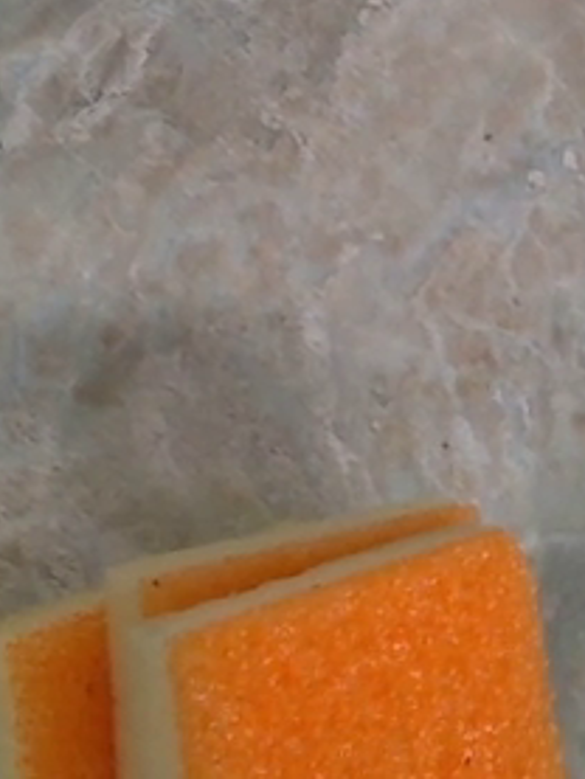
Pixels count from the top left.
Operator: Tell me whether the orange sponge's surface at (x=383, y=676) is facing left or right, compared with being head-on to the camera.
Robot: right
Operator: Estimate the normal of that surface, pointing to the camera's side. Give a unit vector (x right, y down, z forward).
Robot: (0.53, -0.03, -0.84)
